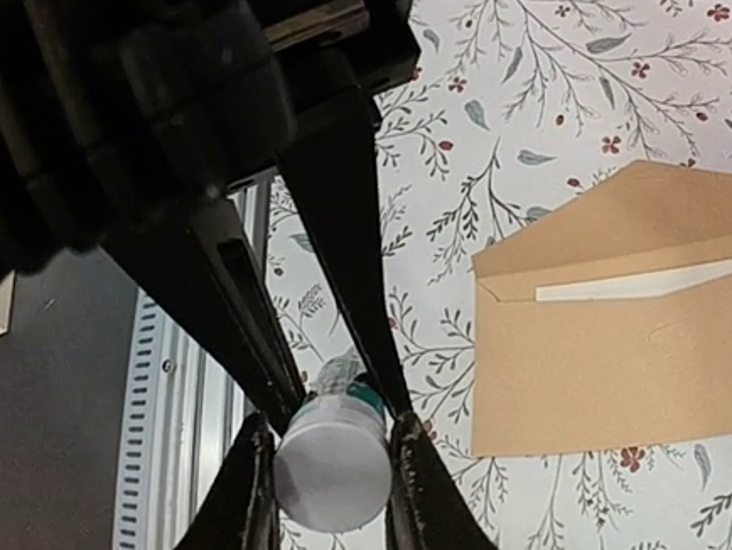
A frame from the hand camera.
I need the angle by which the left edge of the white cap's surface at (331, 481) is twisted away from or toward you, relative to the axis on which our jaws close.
Away from me by 6 deg.
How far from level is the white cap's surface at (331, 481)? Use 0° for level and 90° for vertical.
34 deg.
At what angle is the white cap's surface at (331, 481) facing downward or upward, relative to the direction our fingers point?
Upward by 35 deg.
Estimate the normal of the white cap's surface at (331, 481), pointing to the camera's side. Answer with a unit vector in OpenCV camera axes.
[-0.05, 0.06, -1.00]
